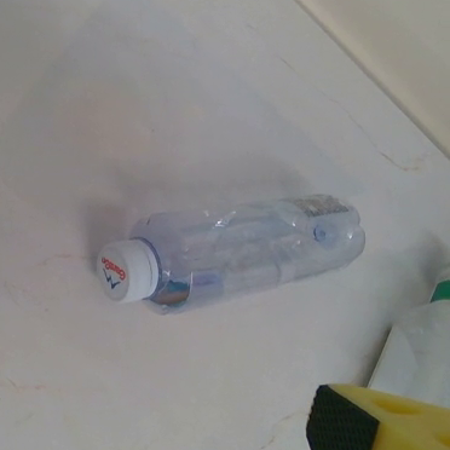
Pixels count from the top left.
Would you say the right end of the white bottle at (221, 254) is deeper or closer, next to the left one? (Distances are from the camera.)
deeper
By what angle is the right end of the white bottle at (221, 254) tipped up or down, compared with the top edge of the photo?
up by 13 deg
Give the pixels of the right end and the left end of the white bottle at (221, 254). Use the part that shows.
(361, 223) and (100, 281)
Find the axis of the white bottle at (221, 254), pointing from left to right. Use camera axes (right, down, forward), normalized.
[0.72, -0.14, 0.67]
